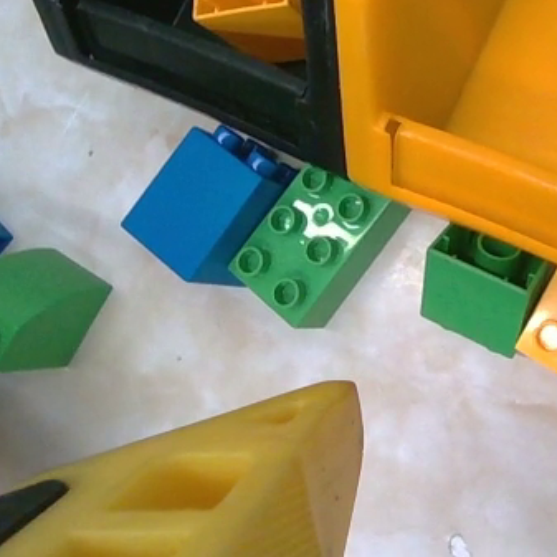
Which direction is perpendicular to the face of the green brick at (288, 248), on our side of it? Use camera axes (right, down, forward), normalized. [-0.49, -0.06, -0.87]
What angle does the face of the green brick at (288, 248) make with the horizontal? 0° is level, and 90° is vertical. 1°
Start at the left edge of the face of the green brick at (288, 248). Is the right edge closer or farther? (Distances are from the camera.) closer
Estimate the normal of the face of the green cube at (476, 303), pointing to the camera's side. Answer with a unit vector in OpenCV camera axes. [-0.63, 0.58, -0.52]
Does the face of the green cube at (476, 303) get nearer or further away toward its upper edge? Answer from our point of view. nearer
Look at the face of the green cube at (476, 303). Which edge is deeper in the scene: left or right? the left edge
